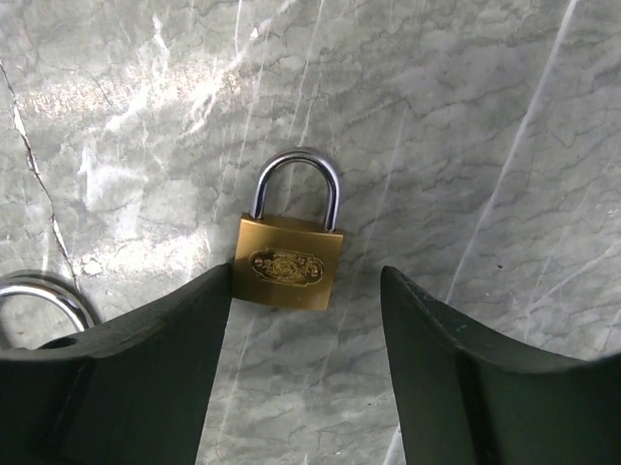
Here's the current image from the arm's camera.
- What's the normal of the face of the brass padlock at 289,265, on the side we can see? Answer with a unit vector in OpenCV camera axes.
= (-0.01, 0.30, -0.95)
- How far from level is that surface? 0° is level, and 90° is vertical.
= 2°
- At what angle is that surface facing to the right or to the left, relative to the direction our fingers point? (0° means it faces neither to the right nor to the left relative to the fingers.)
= 1° right
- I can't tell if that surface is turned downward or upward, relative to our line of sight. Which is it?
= down
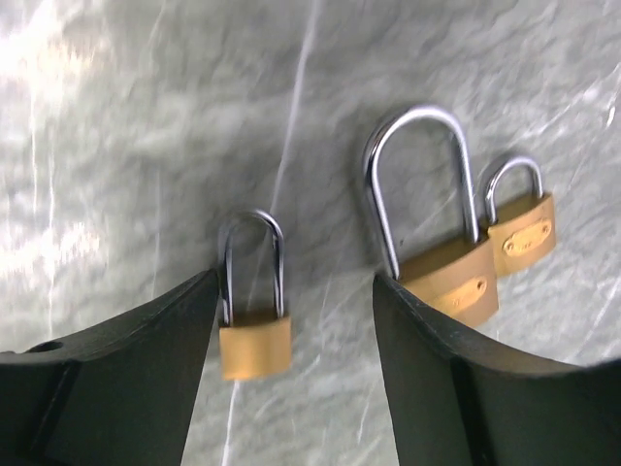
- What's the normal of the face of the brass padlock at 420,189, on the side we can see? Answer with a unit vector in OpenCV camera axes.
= (0.29, 0.38, -0.88)
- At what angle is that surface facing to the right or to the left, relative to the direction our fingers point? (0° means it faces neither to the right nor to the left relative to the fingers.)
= 19° right
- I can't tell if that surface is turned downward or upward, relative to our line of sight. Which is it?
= down
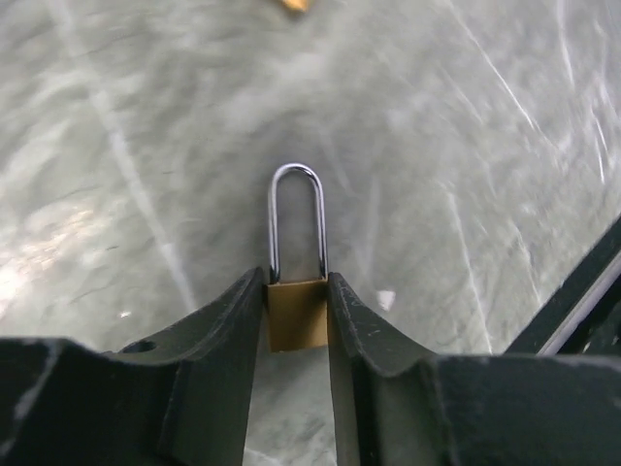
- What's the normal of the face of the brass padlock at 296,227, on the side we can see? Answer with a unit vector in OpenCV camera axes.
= (0.30, 0.08, -0.95)
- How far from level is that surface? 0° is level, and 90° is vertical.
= 0°
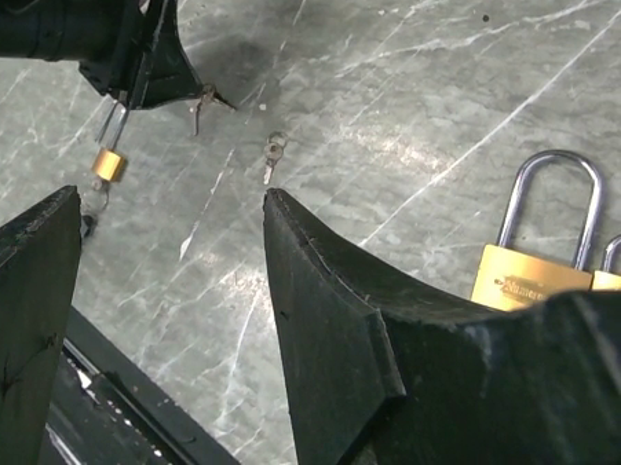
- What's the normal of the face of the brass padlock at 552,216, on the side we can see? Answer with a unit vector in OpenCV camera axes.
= (-0.35, -0.07, -0.93)
